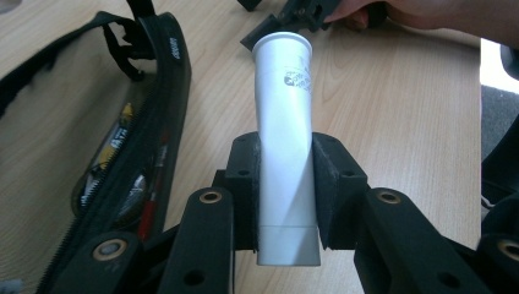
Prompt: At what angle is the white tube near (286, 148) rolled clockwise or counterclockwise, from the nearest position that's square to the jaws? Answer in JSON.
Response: {"direction": "counterclockwise", "degrees": 1}

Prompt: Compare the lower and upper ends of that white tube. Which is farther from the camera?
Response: The upper end

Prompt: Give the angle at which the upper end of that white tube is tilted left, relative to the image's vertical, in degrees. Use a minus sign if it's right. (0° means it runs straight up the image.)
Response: 3

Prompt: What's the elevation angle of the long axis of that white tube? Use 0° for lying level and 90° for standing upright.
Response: 11 deg

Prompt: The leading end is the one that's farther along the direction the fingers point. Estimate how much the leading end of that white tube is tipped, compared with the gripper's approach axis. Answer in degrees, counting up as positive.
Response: 52

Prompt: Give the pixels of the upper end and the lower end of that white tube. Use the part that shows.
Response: (280, 32) and (291, 265)

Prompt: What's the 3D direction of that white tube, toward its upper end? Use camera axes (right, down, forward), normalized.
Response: x=-0.01, y=-0.94, z=0.34

